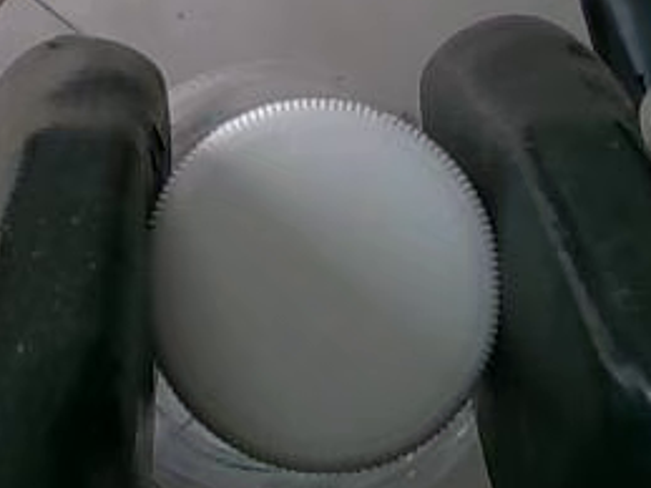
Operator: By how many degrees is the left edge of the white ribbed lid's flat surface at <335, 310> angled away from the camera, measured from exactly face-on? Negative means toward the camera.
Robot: -2
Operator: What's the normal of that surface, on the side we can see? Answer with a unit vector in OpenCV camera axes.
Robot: (0.02, -0.02, -1.00)
